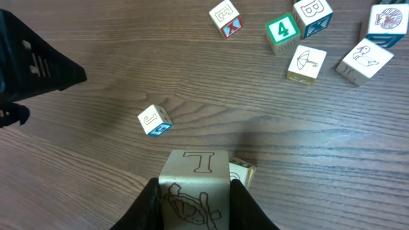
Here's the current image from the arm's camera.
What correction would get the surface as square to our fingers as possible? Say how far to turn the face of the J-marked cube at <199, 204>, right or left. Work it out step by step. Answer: Normal (right, down, forward): x=-0.05, y=0.19, z=-0.98
Fingers: x=0.00, y=-0.42, z=0.91
Result: turn it right by 3 deg
